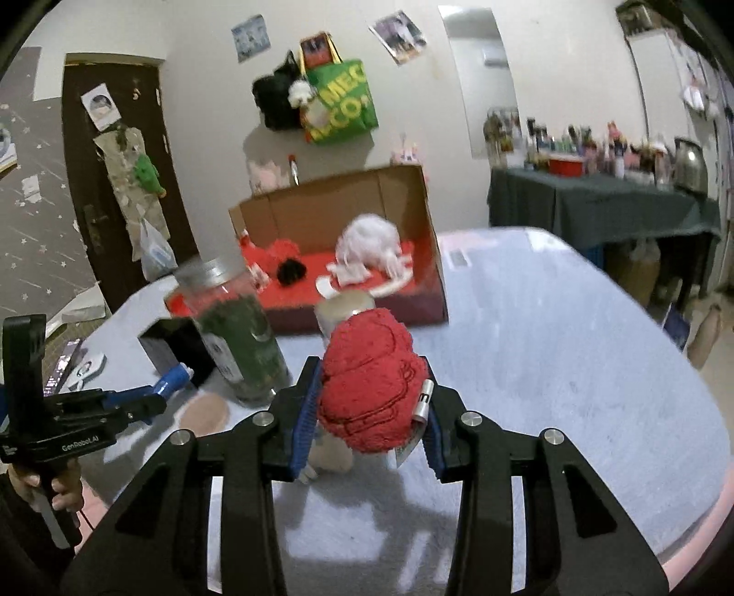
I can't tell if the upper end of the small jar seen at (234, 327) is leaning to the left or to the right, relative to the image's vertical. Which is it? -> left
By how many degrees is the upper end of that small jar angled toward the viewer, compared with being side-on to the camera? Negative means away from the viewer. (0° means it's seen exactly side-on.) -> 23
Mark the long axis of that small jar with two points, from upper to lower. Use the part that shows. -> (206, 253) and (269, 399)
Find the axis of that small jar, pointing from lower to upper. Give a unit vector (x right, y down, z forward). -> (-0.19, -0.90, -0.40)
